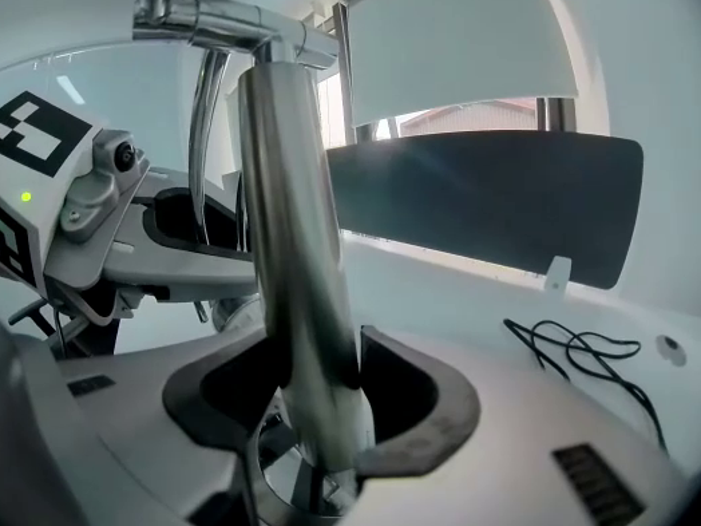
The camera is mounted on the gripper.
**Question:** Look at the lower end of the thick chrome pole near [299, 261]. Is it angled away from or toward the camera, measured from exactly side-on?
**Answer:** Away

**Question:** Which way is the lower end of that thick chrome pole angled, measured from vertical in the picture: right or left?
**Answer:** Right

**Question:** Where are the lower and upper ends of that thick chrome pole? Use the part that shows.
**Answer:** [345, 469] and [271, 62]

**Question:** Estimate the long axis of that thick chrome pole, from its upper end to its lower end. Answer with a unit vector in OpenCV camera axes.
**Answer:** (0.13, 0.96, 0.26)

